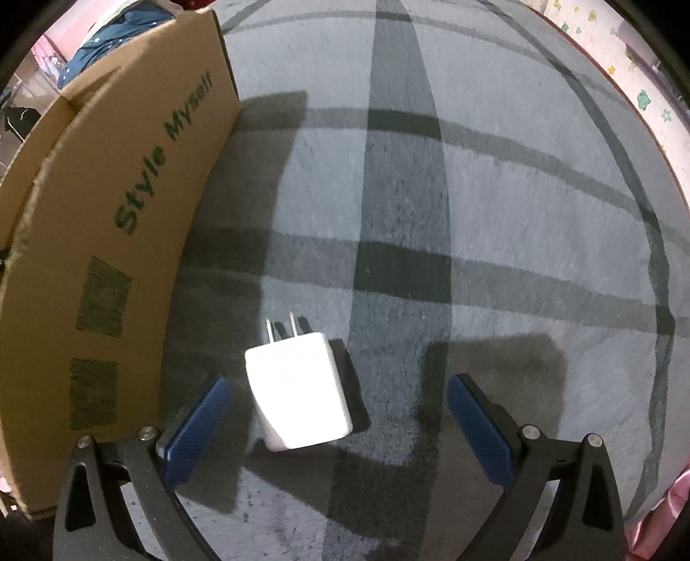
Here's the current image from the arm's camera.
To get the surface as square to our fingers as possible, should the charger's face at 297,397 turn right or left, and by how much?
Turn it 3° right.
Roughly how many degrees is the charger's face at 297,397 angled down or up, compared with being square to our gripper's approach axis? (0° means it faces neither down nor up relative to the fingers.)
30° up.
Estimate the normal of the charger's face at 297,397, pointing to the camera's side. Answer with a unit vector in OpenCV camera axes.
x=-0.03, y=-0.33, z=-0.94
